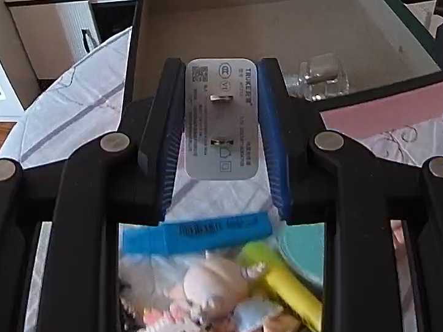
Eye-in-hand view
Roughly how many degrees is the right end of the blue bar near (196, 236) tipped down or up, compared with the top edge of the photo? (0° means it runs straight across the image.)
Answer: 8° up
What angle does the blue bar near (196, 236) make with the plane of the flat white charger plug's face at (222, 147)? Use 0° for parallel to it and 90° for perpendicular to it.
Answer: 15°
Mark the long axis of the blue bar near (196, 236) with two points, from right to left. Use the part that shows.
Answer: (273, 222) and (119, 244)
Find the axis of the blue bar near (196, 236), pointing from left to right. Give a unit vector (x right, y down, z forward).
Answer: (0.98, -0.17, 0.12)
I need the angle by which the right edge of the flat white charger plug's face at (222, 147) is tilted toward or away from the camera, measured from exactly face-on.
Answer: 4° toward the camera
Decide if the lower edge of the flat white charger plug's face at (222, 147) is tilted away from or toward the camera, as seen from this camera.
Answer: away from the camera
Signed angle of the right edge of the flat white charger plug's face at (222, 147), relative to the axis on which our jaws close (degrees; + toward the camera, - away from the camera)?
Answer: 5
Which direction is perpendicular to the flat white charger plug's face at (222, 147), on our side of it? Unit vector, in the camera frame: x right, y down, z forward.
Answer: (-0.07, 0.52, -0.85)
